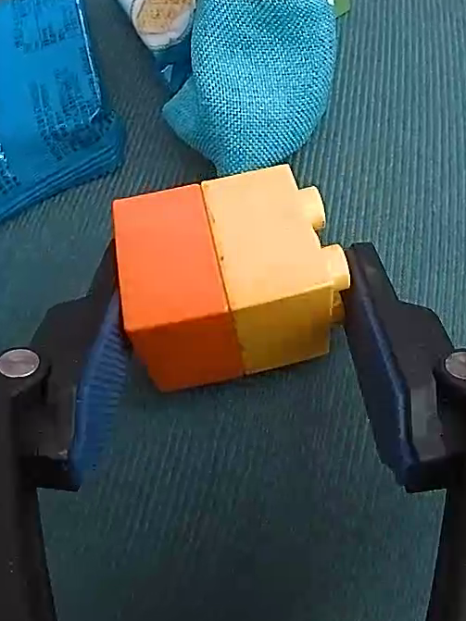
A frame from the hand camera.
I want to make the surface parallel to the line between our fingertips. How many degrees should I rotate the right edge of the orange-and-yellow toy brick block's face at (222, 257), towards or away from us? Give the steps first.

Normal (right, down, forward): (-0.14, -0.40, -0.91)
Line between the fingertips: (1.00, 0.00, -0.01)
Result: Turn it away from us by 8°

